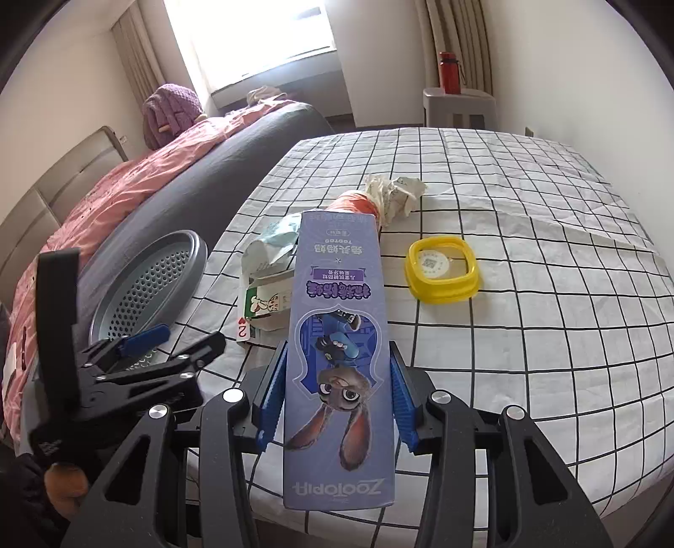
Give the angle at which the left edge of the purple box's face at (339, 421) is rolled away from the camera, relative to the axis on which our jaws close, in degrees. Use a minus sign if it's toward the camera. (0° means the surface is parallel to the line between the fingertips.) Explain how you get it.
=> Normal (right, down, forward): (0.06, -0.60, -0.80)
Line between the fingertips: (1.00, 0.00, 0.00)
Result: -3
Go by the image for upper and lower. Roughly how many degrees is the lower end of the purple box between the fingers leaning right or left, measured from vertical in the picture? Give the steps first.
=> Ends: lower (337, 511); upper (337, 210)
Result: 0 degrees.
